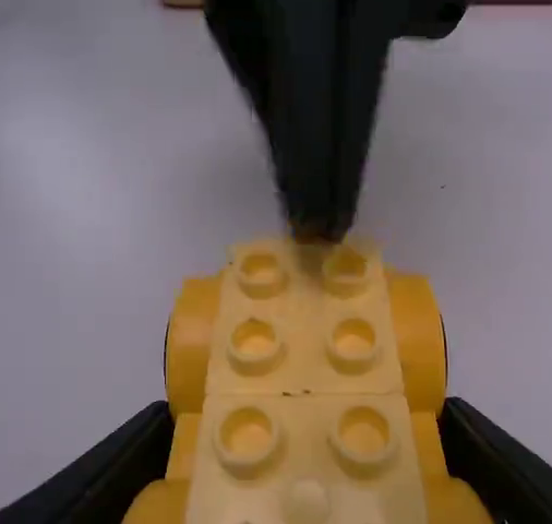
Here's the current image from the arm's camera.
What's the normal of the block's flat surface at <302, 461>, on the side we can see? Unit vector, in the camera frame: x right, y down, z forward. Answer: [-0.08, -0.71, -0.70]
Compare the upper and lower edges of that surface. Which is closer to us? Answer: lower
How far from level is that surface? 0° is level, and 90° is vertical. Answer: 1 degree
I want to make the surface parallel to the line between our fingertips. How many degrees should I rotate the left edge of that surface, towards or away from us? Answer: turn it towards us by 1 degree
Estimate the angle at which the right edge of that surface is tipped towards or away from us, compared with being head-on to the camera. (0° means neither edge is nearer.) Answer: towards by 2 degrees
